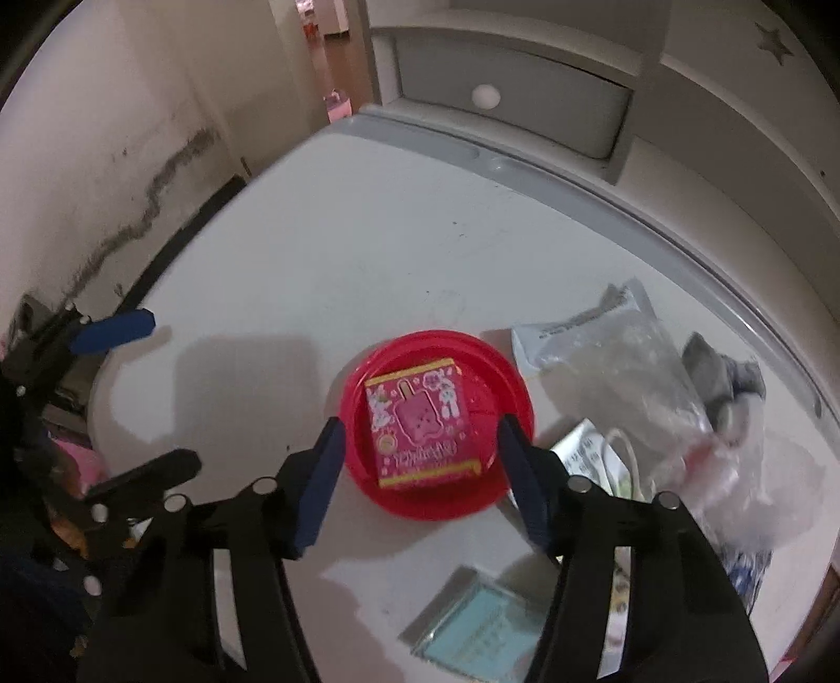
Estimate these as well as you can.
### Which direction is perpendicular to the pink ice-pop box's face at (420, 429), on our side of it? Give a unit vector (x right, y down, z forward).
[-0.20, -0.42, -0.89]

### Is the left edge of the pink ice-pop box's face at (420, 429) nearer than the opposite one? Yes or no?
no

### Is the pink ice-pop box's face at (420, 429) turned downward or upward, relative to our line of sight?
upward

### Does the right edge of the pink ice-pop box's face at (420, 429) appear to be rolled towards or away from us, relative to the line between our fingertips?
towards us

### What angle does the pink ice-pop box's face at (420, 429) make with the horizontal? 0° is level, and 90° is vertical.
7°

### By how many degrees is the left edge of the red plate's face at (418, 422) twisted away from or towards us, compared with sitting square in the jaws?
11° away from us

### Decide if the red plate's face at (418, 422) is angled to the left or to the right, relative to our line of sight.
to the left

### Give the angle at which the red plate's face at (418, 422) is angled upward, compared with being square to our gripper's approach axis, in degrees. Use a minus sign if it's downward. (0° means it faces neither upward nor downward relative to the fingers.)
39

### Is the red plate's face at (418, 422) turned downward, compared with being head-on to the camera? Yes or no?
no

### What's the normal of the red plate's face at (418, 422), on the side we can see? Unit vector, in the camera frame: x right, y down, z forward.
[-0.19, -0.42, -0.89]

